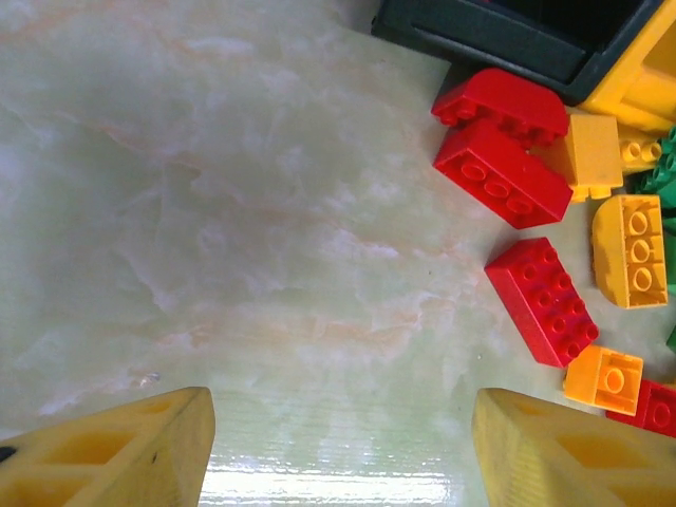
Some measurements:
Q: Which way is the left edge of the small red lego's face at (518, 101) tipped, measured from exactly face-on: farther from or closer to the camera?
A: closer
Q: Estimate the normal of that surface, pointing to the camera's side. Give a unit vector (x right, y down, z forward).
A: (0.27, 0.03, -0.96)
